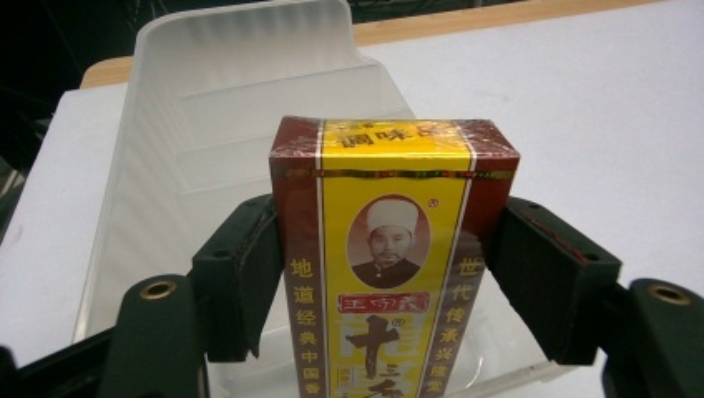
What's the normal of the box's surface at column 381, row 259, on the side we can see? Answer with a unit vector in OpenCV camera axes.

(0.02, 0.45, -0.90)

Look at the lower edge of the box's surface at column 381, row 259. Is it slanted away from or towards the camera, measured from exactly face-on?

away from the camera

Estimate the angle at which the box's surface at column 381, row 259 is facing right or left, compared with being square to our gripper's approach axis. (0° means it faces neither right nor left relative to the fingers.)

right by 1°

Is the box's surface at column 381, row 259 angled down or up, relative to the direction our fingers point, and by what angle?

down by 9°

